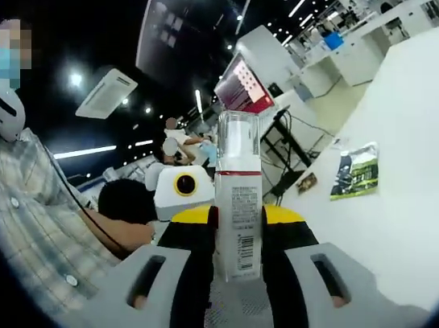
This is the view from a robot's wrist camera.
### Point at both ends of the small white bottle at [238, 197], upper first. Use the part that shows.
[239, 111] and [237, 281]

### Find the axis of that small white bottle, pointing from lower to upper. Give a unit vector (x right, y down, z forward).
x=0.02, y=-1.00, z=0.03

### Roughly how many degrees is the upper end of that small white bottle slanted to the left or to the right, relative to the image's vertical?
0°.

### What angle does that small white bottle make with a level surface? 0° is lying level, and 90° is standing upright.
45°.

